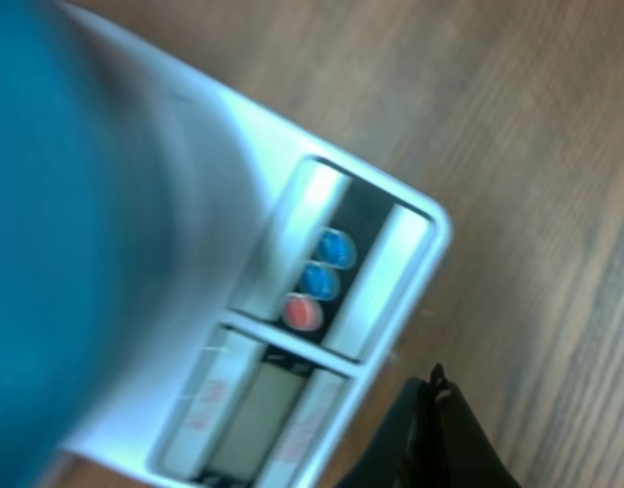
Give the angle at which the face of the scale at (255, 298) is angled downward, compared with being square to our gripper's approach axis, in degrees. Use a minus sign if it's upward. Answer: -18
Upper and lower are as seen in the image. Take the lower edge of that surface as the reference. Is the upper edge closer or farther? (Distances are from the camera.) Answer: Closer
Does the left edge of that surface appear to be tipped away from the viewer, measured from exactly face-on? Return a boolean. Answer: True
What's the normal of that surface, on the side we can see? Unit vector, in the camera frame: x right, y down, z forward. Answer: x=-0.13, y=0.14, z=-0.98
